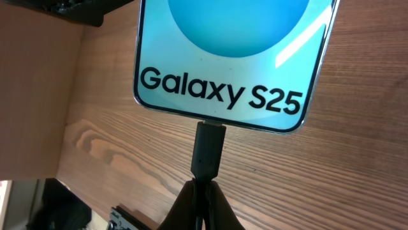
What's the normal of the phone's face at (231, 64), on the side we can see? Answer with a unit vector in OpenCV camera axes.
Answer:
[-0.11, 0.15, -0.98]
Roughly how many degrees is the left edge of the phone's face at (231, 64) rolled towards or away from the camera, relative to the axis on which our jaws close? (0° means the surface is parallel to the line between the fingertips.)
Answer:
Away by 7°.
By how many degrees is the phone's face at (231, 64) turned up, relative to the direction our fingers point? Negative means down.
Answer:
16
